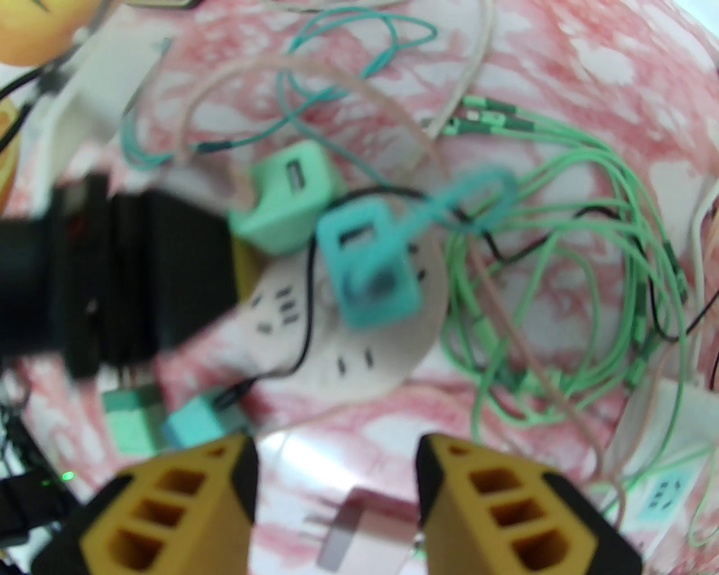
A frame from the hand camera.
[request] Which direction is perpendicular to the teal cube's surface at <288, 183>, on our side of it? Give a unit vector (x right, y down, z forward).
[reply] [-0.20, -0.06, -0.98]
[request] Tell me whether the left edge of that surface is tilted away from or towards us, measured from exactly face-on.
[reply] away
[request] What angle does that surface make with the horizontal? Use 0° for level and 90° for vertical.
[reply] 1 degree
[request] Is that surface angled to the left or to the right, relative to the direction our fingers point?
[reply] left
